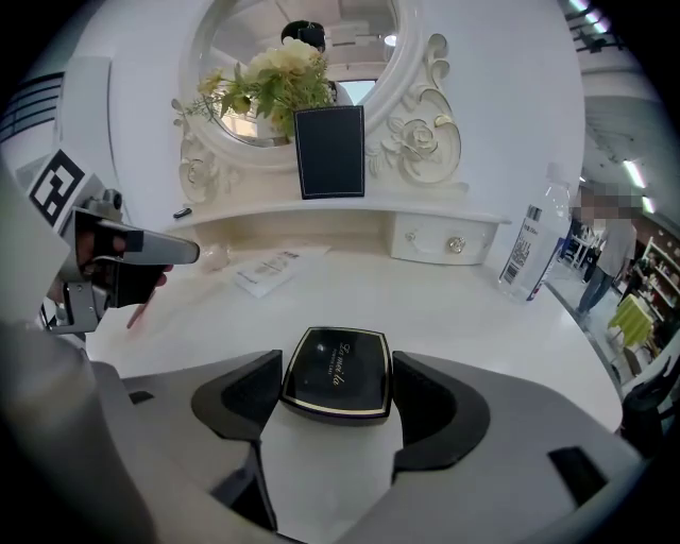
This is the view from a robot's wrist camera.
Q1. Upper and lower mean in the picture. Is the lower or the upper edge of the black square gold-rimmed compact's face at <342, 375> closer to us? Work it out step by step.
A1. Normal (right, down, forward): x=0.03, y=-0.82, z=-0.58
Result: the lower edge

